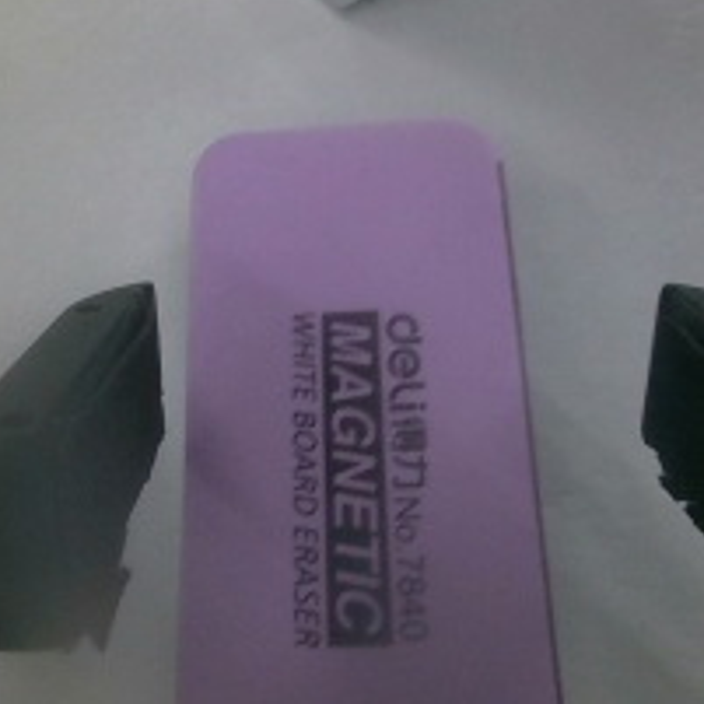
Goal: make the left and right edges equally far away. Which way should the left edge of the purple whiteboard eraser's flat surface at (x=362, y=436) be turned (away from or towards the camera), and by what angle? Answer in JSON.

{"turn": "towards", "degrees": 1}

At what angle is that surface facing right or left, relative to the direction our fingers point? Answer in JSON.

{"direction": "left", "degrees": 5}

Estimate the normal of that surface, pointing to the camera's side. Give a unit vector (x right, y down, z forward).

[-0.03, -0.24, -0.97]

